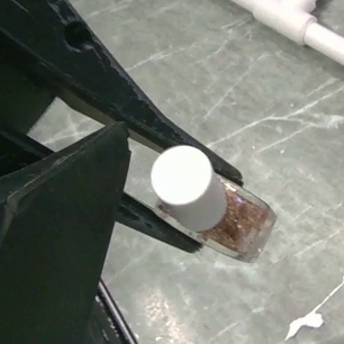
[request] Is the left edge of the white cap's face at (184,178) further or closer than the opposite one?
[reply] further
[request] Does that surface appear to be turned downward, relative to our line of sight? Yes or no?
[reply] no
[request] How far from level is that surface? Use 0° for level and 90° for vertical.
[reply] 10 deg
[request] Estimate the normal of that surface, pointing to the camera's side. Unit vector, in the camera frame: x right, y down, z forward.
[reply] [-0.26, -0.28, -0.93]
